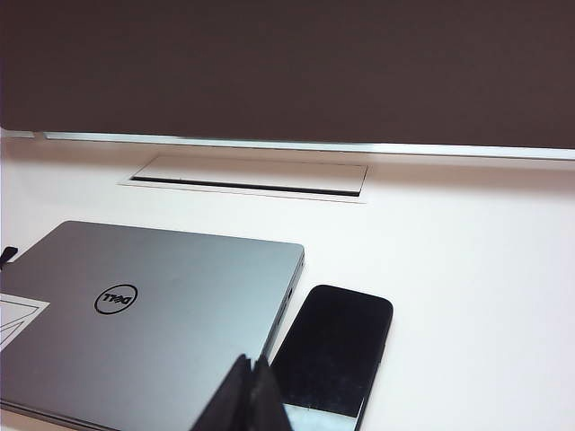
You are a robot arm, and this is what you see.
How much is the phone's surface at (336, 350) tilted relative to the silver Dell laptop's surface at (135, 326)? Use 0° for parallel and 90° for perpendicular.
1 deg.
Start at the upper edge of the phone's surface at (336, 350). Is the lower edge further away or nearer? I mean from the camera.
Nearer.
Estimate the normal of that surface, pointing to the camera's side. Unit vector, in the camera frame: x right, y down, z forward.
(-0.08, -0.84, -0.53)
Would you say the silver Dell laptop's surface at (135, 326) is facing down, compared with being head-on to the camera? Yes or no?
No.
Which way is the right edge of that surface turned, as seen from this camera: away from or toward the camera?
Toward.
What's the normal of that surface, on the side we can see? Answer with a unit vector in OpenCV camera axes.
(-0.09, -0.83, -0.55)
